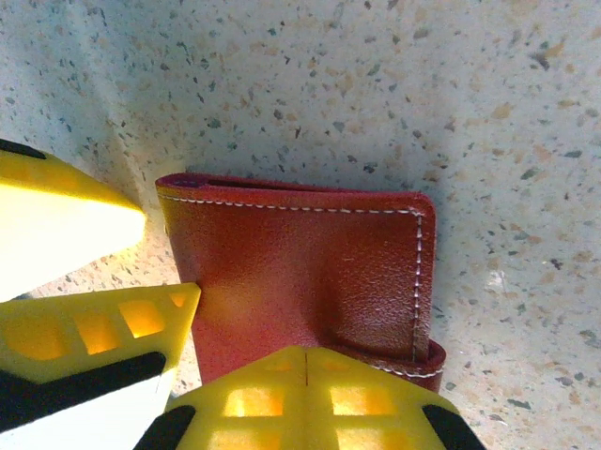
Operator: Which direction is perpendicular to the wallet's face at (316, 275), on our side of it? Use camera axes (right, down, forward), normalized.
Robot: x=-0.40, y=0.40, z=-0.82
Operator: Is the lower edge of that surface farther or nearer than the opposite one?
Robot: farther
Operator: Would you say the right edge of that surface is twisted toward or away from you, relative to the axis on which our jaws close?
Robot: toward
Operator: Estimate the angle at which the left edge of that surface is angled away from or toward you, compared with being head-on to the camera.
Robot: away by 25 deg
